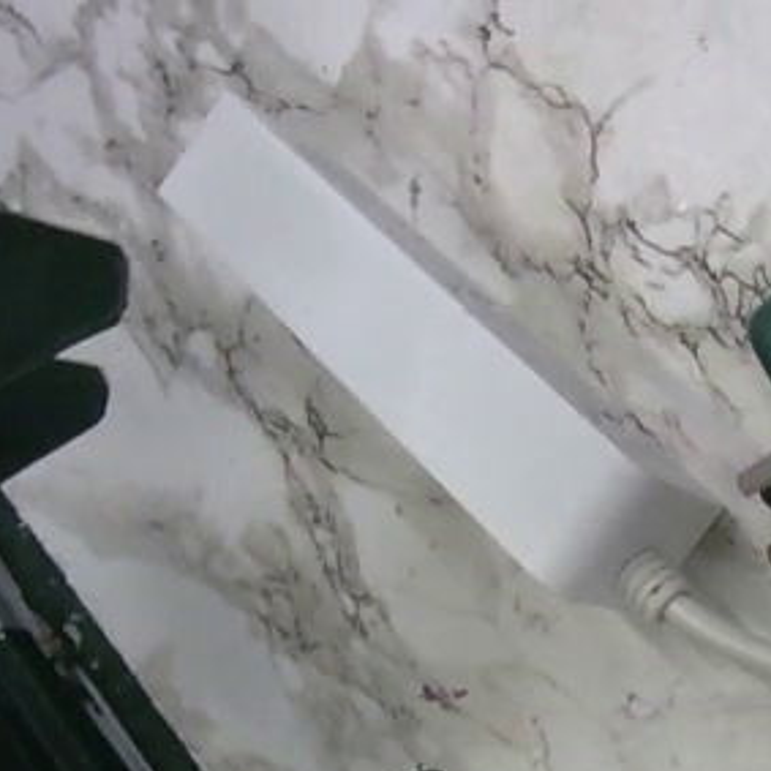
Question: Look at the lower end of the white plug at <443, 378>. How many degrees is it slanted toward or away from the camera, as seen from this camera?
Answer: 41 degrees toward.

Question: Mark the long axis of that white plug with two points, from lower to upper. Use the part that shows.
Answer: <653, 590> and <194, 126>

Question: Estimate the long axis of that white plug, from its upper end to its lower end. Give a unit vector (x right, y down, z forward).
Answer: [0.53, 0.56, -0.64]

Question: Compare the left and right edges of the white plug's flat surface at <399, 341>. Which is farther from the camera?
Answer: Left.

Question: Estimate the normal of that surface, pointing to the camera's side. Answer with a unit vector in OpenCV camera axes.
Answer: [-0.62, -0.28, -0.73]

